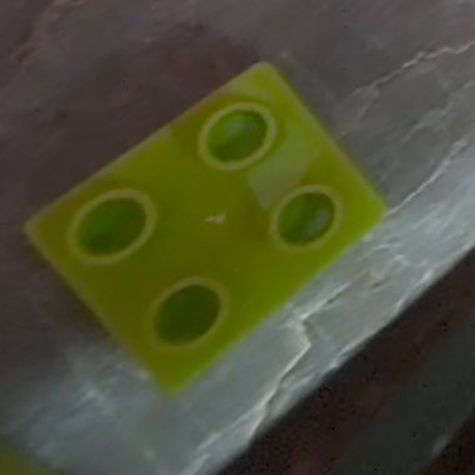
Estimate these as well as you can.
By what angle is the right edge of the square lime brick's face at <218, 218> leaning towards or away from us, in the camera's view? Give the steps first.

Normal (right, down, forward): (-0.12, 0.01, -0.99)
Result: 8° towards

